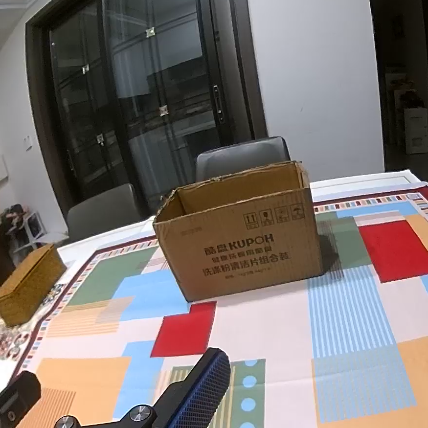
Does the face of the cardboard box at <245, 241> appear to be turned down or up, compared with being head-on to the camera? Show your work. Normal (right, down, forward): [-0.15, 0.43, -0.89]
Result: Down
